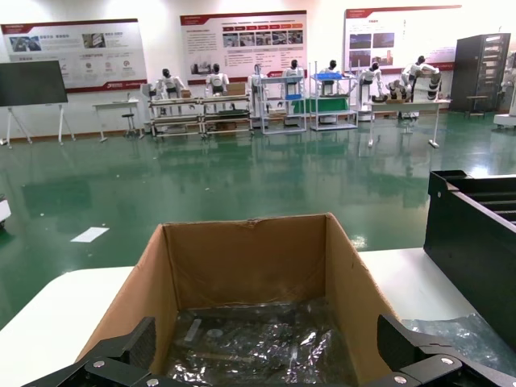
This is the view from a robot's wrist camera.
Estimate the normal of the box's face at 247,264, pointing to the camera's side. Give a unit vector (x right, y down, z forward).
[0.01, 0.31, -0.95]
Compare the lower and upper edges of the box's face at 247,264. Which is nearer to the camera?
Upper.
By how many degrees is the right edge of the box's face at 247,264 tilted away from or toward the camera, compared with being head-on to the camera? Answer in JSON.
{"direction": "toward", "degrees": 1}
